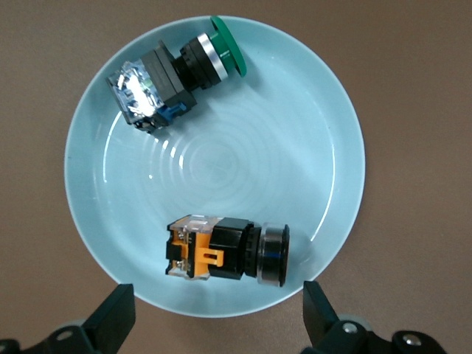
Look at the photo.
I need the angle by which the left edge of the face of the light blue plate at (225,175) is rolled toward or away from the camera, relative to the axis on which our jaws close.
3° away
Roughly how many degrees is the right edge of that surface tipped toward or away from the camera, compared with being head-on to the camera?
6° toward
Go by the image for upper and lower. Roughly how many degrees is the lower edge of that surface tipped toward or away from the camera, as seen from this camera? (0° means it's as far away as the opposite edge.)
3° toward
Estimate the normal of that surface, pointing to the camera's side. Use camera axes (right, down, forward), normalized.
[-0.06, -0.05, -1.00]
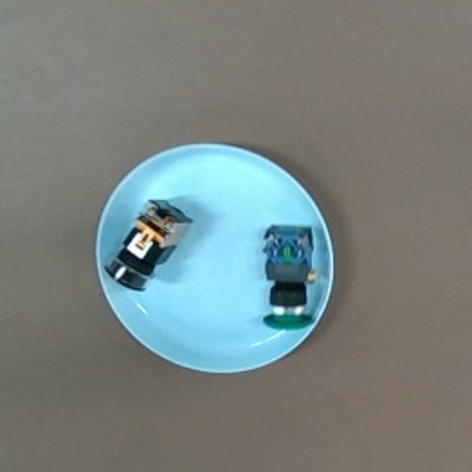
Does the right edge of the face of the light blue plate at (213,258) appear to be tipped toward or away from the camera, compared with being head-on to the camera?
Toward
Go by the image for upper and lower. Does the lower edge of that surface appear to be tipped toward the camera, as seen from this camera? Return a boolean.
False
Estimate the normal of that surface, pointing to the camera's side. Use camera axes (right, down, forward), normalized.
[-0.22, 0.24, -0.94]
